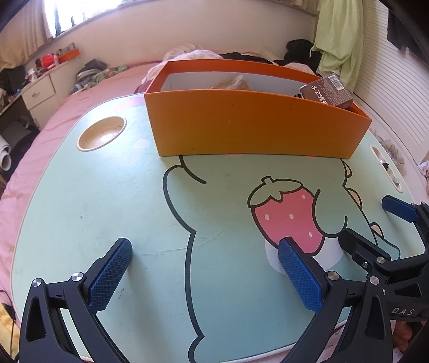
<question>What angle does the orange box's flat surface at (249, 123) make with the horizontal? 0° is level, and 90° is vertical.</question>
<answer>89°.</answer>
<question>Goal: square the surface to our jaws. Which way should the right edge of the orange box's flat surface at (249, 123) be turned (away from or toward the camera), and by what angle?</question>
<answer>Turn it 2° toward the camera.</answer>
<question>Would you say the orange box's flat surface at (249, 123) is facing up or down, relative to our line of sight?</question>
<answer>Down.</answer>
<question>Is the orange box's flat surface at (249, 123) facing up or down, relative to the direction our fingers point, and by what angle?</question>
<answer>39° down.</answer>
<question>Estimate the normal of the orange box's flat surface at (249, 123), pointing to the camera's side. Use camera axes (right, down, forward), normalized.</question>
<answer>(0.07, 0.78, -0.62)</answer>
